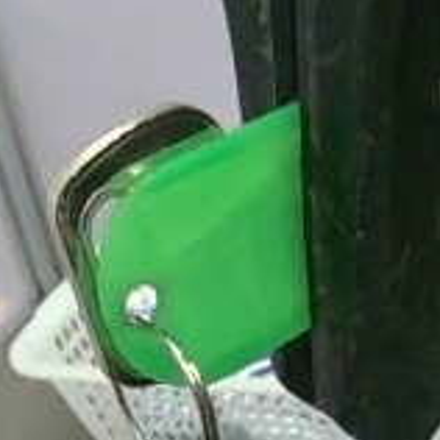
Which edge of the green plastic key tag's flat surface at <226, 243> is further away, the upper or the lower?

Lower.

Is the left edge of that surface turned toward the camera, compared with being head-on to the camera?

Yes.

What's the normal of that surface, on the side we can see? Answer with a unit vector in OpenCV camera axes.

x=0.65, y=0.12, z=-0.75

